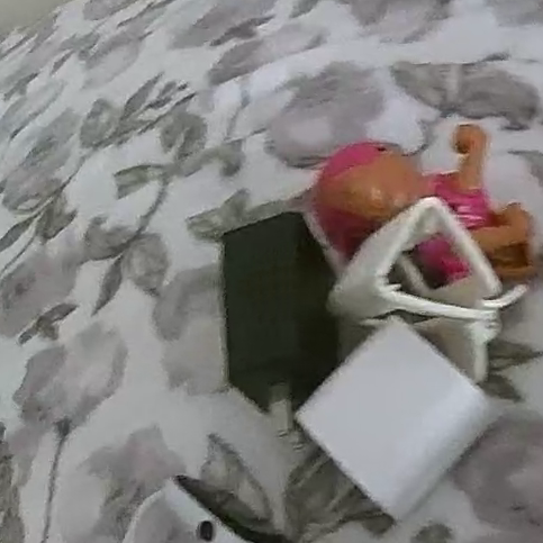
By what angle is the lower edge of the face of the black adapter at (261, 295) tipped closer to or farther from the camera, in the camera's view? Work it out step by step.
Normal (right, down, forward): x=-0.40, y=-0.49, z=-0.77
Result: 31 degrees closer to the camera.

